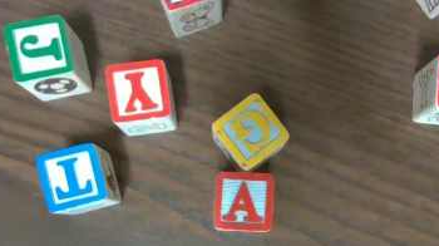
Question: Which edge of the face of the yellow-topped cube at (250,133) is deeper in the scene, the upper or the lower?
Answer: upper

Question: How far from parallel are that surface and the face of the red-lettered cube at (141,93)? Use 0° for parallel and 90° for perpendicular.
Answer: 1 degree

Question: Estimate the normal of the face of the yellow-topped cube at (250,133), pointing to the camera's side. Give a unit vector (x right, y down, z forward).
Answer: (-0.02, -0.24, -0.97)

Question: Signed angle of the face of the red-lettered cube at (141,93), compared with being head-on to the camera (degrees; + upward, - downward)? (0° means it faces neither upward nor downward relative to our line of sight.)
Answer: 18

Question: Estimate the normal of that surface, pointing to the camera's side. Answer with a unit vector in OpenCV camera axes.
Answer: (-0.03, -0.24, -0.97)

